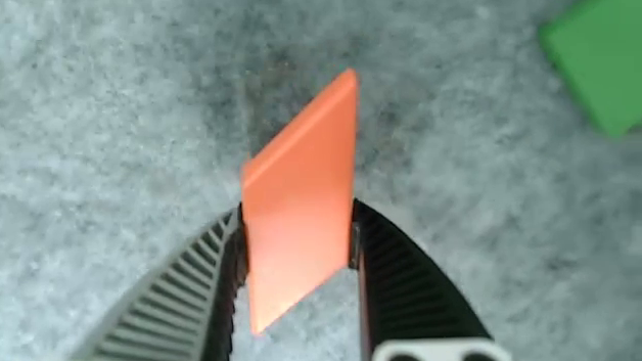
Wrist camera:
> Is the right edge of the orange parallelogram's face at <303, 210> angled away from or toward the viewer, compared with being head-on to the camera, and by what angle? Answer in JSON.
{"direction": "away", "degrees": 2}
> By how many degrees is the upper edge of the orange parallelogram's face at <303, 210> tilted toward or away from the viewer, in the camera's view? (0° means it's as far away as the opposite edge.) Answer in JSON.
{"direction": "toward", "degrees": 35}
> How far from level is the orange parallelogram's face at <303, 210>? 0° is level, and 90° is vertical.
5 degrees
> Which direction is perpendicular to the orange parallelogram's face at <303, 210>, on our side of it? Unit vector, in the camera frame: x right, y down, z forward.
x=0.06, y=0.53, z=-0.85
